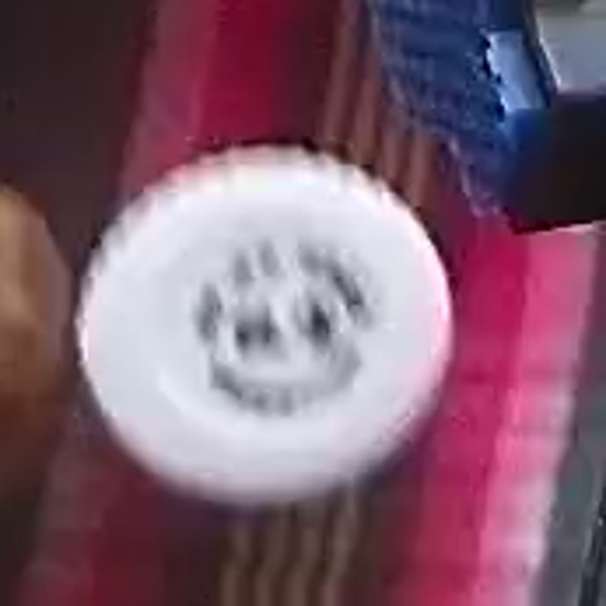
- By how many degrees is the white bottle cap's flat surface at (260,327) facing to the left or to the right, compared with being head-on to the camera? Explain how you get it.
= Normal (right, down, forward): x=0.10, y=-0.13, z=-0.99
Result: 5° to the right
